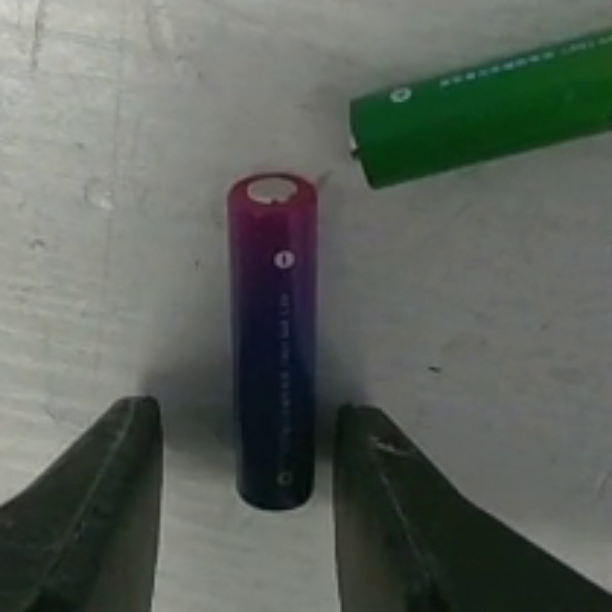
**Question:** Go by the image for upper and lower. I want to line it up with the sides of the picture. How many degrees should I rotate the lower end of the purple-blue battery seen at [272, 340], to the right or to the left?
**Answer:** turn it left by 1°

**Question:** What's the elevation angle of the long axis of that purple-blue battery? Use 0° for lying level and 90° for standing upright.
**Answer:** 0°

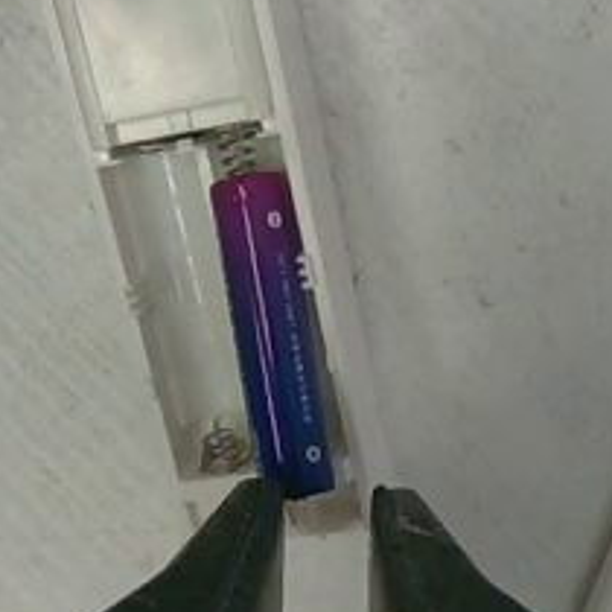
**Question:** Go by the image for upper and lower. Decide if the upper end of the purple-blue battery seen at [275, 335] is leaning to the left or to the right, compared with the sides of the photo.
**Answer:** left

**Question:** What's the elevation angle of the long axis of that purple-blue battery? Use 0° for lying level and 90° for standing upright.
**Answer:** 12°

